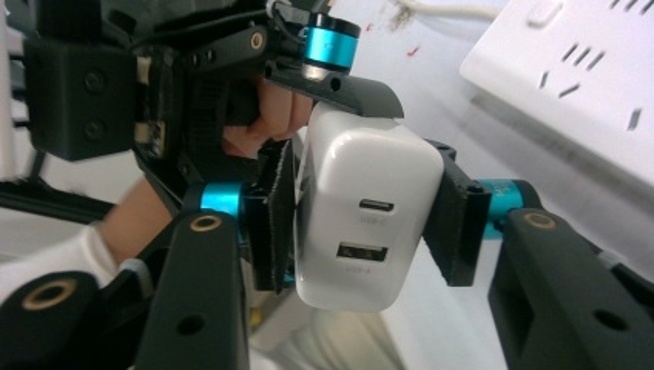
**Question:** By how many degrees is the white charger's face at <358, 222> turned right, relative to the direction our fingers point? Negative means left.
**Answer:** -3

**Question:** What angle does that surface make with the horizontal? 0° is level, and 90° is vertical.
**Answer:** 66 deg.

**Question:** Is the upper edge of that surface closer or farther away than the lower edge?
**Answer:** Closer.

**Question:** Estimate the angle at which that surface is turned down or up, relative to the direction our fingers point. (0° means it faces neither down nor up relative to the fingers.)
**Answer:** Down by 5 deg.

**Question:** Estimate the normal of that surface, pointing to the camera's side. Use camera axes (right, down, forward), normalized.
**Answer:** [-0.05, 0.38, -0.92]

